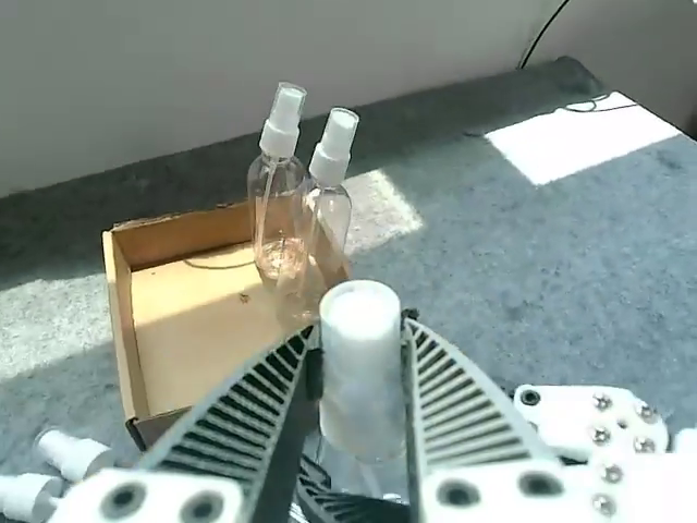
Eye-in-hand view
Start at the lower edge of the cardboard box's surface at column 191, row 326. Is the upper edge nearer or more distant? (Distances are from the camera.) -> More distant
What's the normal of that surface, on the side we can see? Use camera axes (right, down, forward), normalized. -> x=0.10, y=-0.65, z=-0.75
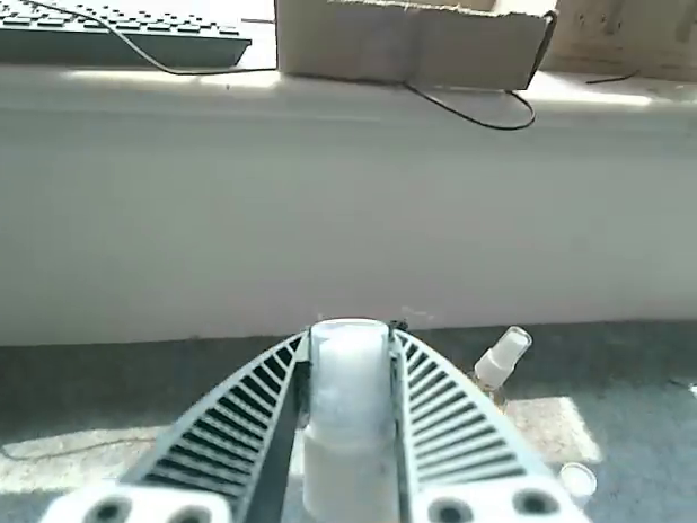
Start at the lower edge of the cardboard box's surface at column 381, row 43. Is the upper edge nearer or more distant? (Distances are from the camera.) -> Nearer
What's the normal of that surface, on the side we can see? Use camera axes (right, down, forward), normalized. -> x=-0.11, y=0.73, z=-0.67
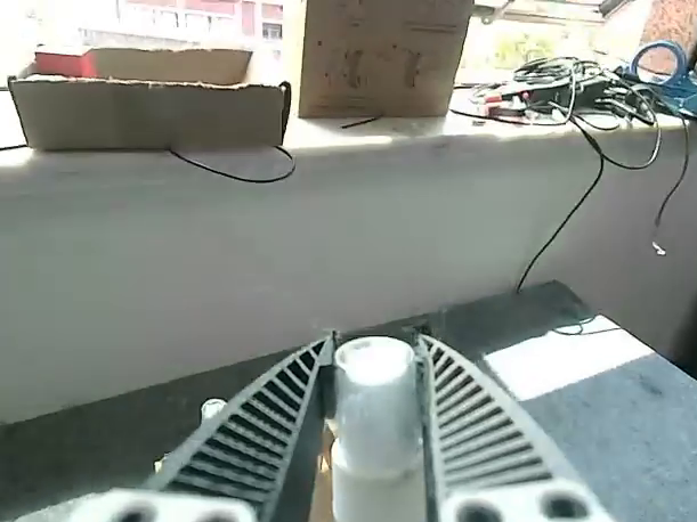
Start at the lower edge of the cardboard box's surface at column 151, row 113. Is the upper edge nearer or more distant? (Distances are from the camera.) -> Nearer
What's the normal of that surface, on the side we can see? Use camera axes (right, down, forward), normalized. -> x=0.22, y=0.70, z=-0.68
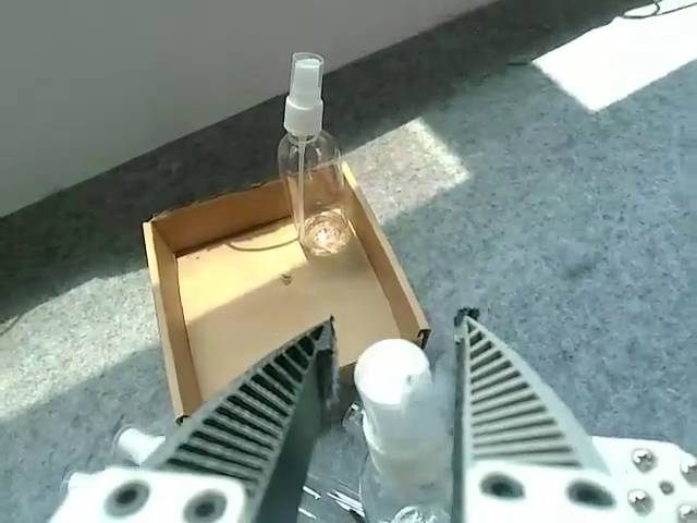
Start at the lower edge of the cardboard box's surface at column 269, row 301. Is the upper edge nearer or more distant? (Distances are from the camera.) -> More distant
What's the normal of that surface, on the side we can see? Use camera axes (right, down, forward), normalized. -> x=-0.05, y=-0.54, z=-0.84
